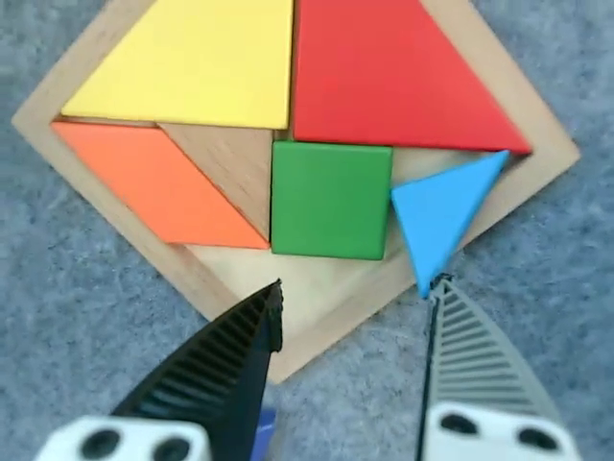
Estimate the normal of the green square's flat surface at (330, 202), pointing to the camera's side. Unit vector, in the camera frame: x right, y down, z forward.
(-0.07, 0.28, -0.96)
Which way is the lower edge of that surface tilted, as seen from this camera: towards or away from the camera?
Away from the camera
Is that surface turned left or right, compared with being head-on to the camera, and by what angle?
Left by 1 degree
